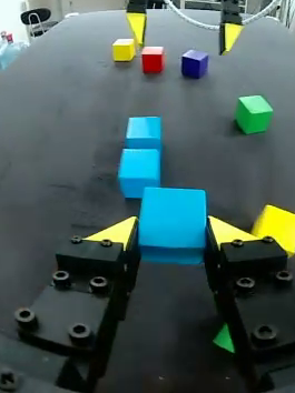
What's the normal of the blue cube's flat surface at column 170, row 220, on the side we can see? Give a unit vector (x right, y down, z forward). (-0.07, -0.54, -0.84)
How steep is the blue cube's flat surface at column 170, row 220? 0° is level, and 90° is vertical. 1°.
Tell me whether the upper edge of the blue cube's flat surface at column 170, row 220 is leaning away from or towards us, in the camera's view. Away.
